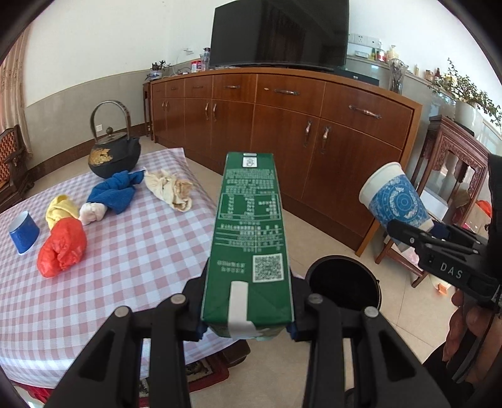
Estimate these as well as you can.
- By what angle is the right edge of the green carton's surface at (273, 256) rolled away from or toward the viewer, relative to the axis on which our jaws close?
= 0 degrees.
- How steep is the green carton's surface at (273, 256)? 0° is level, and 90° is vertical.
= 10 degrees.
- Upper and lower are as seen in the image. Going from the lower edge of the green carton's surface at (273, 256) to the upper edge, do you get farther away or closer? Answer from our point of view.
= Farther away.
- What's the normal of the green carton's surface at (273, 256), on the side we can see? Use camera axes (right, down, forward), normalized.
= (0.04, -0.71, -0.71)
